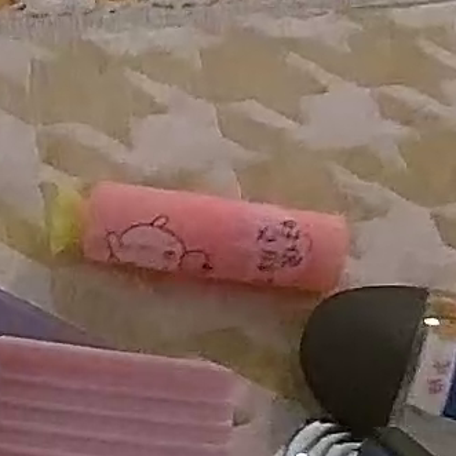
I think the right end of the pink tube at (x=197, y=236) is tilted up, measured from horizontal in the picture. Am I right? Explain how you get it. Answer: Ends: right (x=346, y=260); left (x=48, y=213)
Result: no
